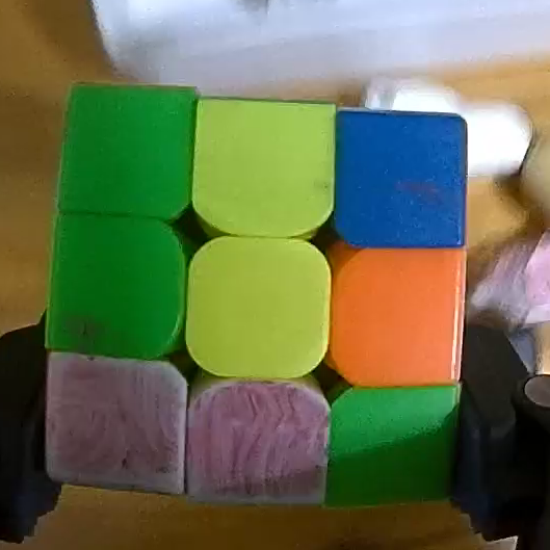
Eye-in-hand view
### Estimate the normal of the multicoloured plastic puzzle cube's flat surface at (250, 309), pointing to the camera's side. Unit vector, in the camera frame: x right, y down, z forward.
(0.07, 0.03, -1.00)

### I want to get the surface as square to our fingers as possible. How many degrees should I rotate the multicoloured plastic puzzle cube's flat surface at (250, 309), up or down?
Turn it down by 28 degrees.

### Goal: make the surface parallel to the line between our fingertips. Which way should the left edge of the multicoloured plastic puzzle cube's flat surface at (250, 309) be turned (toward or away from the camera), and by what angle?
Turn it away from the camera by 1 degree.

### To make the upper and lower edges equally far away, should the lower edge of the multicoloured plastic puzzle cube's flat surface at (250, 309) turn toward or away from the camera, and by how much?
Turn it toward the camera by 5 degrees.

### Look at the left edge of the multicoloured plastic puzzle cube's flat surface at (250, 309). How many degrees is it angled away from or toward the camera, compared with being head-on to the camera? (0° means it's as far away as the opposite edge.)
Toward by 2 degrees.

